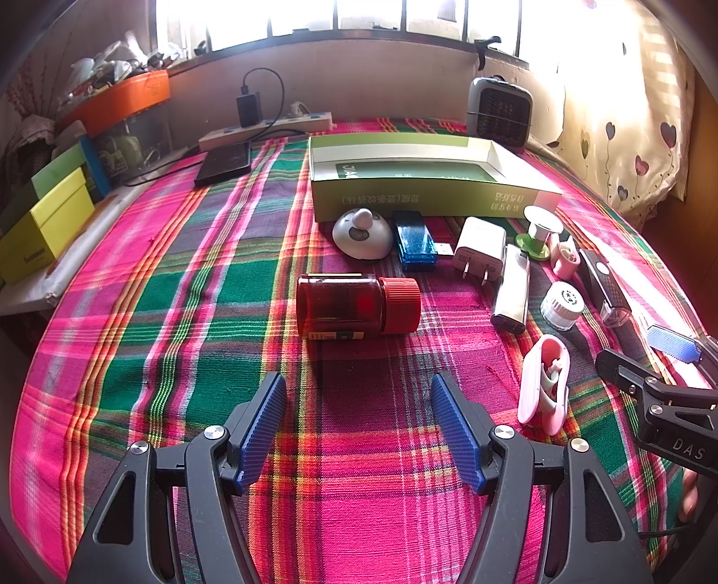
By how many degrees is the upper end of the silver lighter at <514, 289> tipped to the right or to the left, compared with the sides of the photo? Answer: 8 degrees right
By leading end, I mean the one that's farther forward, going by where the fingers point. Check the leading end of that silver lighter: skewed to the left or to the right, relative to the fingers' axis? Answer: Right
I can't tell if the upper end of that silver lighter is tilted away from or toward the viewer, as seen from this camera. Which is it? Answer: Away
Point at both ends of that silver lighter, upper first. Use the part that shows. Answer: <519, 245> and <507, 332>
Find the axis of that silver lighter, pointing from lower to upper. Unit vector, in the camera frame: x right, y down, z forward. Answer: x=0.48, y=-0.64, z=0.59
